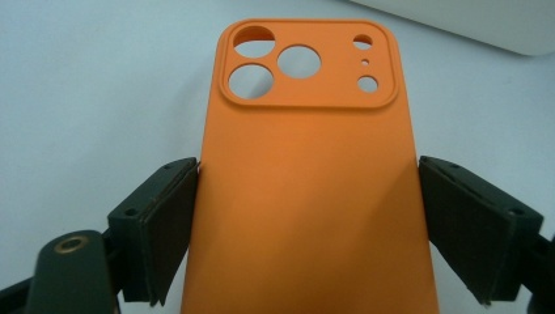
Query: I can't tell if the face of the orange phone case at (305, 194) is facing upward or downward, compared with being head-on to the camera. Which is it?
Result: up
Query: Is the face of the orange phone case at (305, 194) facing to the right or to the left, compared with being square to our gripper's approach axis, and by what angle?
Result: left by 1°
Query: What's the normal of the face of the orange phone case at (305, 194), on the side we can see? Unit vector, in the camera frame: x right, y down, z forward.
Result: x=-0.02, y=-0.34, z=-0.94
